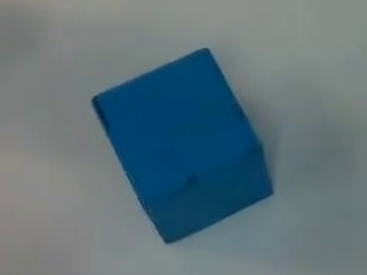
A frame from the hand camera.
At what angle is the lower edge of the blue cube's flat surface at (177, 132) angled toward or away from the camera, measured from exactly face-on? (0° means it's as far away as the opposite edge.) 23 degrees toward
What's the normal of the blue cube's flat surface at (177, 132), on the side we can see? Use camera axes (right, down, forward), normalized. x=-0.14, y=-0.38, z=-0.91
